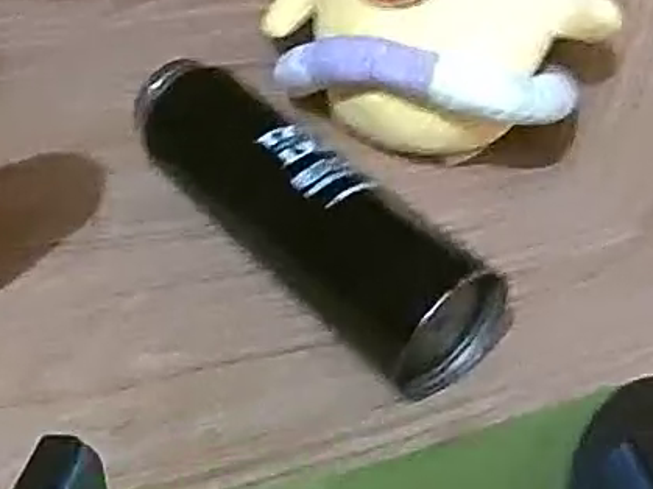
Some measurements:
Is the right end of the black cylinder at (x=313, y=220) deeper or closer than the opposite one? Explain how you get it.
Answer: Ends: right (x=477, y=367); left (x=151, y=72)
Axis, left to right (right, down, forward): [0.63, 0.57, -0.53]
Result: Closer.
